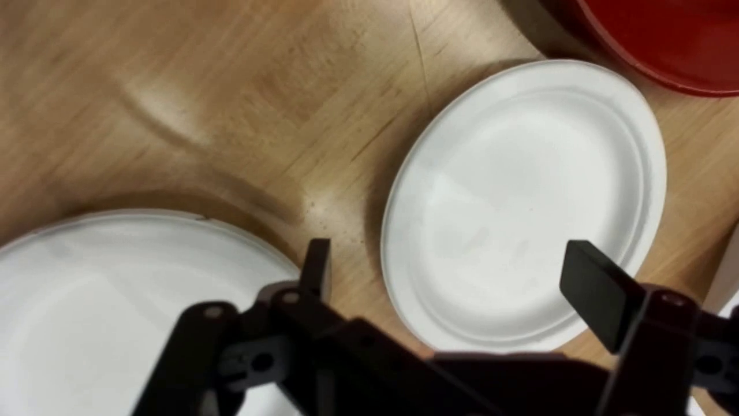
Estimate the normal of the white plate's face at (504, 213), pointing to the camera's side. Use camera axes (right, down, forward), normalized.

[0.27, 0.35, -0.90]

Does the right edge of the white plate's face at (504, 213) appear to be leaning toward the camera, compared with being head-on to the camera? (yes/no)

no

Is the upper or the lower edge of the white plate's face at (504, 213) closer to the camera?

the upper edge

